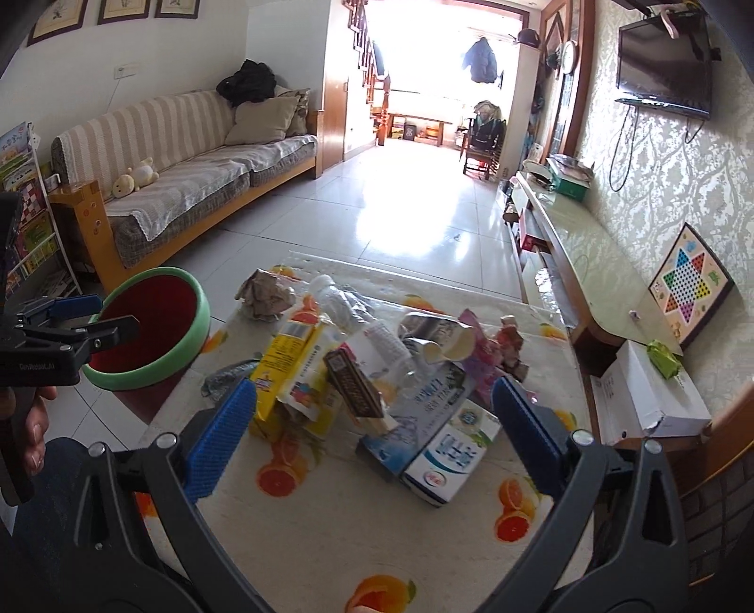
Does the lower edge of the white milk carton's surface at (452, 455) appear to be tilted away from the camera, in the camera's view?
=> no
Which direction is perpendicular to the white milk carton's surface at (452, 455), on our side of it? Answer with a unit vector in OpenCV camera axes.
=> [0.06, -0.75, -0.66]
